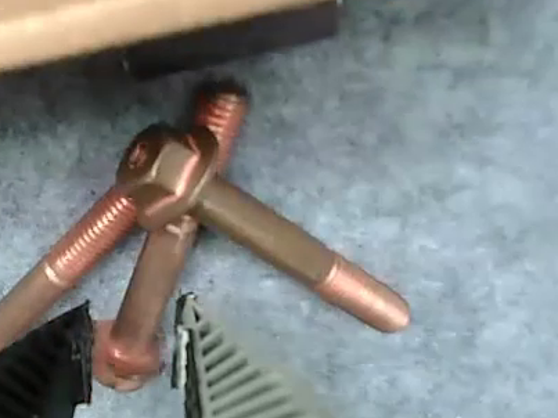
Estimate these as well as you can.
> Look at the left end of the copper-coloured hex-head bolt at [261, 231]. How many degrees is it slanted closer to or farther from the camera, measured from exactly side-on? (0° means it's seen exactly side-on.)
31 degrees closer
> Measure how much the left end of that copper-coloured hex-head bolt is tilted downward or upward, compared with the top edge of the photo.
33 degrees up
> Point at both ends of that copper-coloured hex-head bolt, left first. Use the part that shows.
[130, 148] and [407, 324]
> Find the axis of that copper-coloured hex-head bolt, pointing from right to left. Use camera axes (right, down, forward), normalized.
x=-0.72, y=-0.49, z=-0.49
